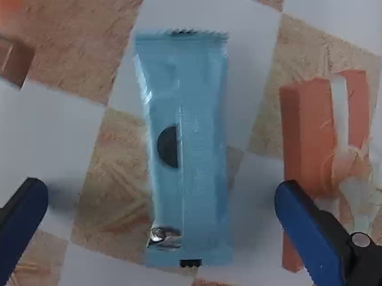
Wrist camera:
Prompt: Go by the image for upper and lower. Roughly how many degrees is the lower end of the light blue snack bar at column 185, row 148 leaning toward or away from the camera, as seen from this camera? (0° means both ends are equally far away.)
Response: 9° away from the camera.

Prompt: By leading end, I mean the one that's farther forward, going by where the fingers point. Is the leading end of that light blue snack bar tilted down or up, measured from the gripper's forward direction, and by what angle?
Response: 72° up.

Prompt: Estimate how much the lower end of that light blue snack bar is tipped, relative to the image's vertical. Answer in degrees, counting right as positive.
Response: 5

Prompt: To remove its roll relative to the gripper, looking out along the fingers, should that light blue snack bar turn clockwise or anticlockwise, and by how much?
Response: Turn it 5° clockwise.

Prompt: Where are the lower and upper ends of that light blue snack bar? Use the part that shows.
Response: column 193, row 266 and column 174, row 30

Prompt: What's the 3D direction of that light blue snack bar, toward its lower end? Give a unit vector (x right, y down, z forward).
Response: x=0.08, y=0.99, z=0.11

